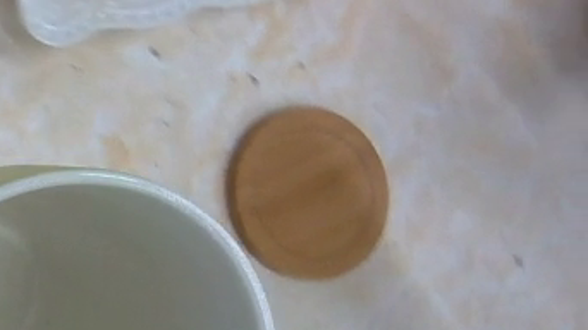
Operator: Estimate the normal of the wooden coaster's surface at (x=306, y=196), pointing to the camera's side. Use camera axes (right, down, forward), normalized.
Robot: (0.60, -0.15, -0.78)
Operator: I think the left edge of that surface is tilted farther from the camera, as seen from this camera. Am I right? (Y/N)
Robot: N
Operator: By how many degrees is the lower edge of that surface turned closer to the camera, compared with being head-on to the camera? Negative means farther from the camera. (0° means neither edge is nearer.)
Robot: 9
